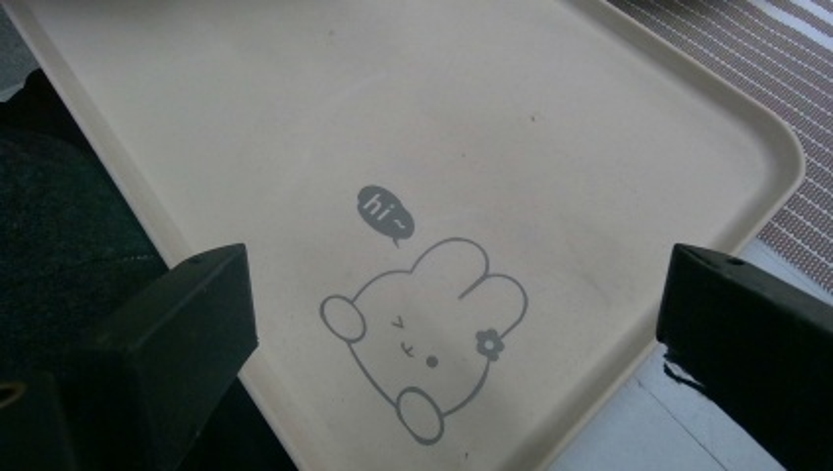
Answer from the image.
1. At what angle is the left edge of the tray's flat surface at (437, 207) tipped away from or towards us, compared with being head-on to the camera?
5° towards
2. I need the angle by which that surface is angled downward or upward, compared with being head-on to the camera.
29° up
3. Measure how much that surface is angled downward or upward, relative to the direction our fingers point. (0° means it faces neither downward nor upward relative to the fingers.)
44° up
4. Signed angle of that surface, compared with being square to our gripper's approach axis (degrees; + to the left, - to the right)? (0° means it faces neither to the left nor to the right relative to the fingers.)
-2
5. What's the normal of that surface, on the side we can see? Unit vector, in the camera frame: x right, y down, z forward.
x=0.03, y=-0.43, z=-0.90
